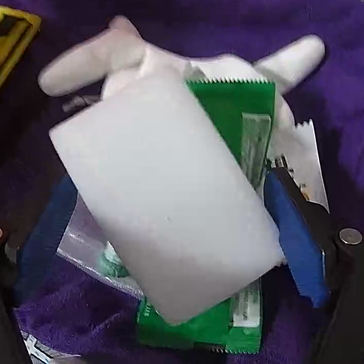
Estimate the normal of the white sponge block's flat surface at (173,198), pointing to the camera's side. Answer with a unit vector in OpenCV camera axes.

[-0.08, 0.04, -1.00]

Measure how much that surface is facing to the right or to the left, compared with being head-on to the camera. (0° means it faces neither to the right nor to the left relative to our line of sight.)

to the left by 6 degrees

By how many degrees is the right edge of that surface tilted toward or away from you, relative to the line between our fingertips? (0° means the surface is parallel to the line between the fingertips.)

toward me by 7 degrees

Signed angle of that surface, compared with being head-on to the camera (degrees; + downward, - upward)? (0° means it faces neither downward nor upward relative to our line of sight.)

5

